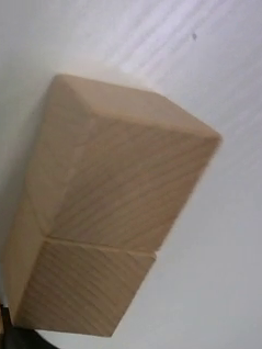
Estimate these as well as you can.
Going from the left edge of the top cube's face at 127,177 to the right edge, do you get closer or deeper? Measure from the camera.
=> Deeper.
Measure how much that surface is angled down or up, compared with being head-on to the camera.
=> Down by 26°.
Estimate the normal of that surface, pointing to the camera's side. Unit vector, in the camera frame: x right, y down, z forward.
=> [0.33, 0.41, -0.85]
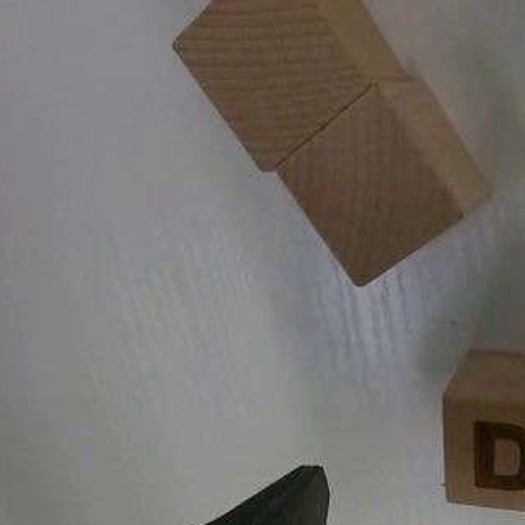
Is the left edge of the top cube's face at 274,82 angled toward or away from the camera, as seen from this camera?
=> Away.
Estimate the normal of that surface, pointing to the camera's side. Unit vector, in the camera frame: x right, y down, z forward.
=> [-0.48, 0.22, -0.85]
